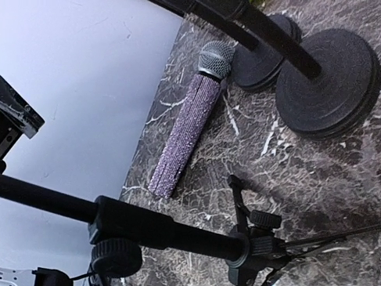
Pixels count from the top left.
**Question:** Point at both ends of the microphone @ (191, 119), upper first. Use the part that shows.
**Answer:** (223, 41) and (158, 195)

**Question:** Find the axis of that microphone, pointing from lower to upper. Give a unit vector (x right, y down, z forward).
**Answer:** (0.40, -0.91, -0.12)

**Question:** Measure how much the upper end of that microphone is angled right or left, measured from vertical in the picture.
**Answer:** Right by 23 degrees.

